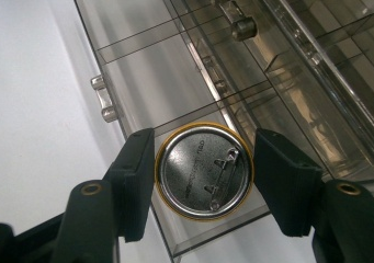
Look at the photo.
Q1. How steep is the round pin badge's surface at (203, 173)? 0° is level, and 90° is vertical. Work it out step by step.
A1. Normal (right, down, forward): x=-0.06, y=-0.08, z=-0.99
Up: x=0.07, y=-0.31, z=-0.95
Result: 15 deg

